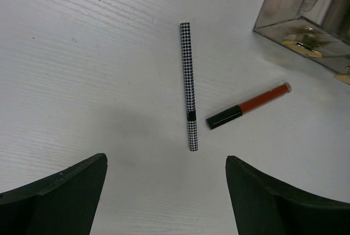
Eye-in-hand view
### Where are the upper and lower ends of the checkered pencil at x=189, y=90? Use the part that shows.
x=184, y=22 and x=193, y=151

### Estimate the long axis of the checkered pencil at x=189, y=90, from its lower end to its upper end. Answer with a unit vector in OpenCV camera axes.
x=-0.09, y=-0.97, z=-0.23

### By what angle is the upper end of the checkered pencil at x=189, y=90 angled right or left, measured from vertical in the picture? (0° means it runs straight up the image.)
left by 4 deg

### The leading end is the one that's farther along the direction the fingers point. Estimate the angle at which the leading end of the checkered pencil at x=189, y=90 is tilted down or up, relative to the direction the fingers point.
up by 57 deg

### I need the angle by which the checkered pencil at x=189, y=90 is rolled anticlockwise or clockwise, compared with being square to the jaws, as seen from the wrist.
anticlockwise by 7 deg

